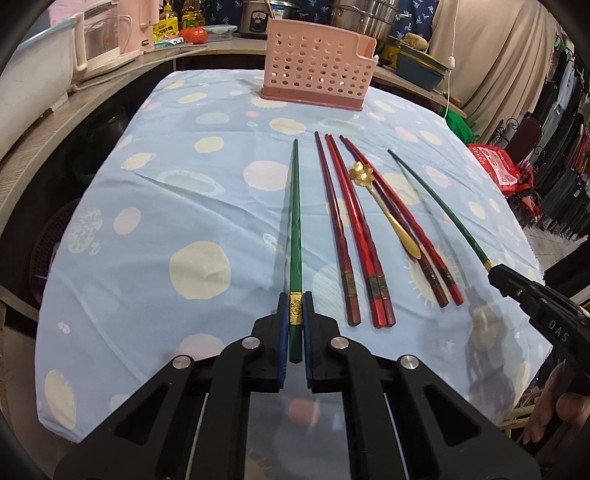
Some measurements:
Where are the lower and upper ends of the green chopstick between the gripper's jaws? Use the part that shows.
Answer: [296, 363] and [295, 139]
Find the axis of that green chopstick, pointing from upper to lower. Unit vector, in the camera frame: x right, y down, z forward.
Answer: (0.00, 0.75, -0.67)
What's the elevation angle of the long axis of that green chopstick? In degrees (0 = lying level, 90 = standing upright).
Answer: 8°
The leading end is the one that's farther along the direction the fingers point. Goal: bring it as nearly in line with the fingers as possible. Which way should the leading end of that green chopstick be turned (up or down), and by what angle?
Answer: turn it 33° down
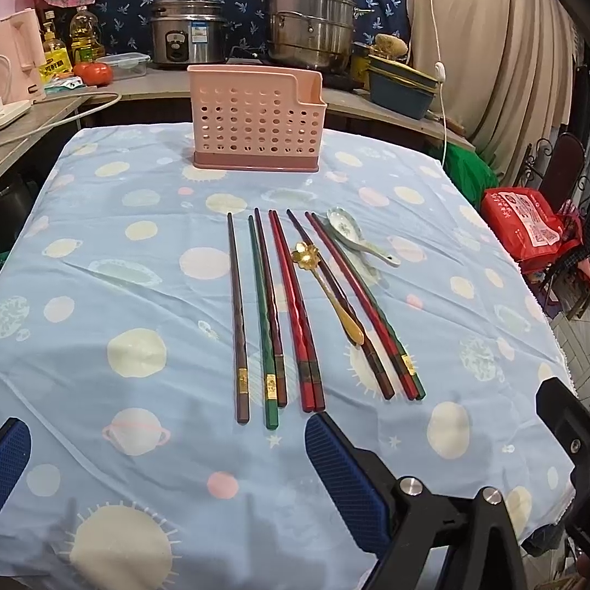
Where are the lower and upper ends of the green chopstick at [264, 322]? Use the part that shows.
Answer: [271, 429] and [250, 215]
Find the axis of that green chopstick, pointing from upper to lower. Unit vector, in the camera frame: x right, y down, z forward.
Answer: (0.15, 0.73, -0.67)
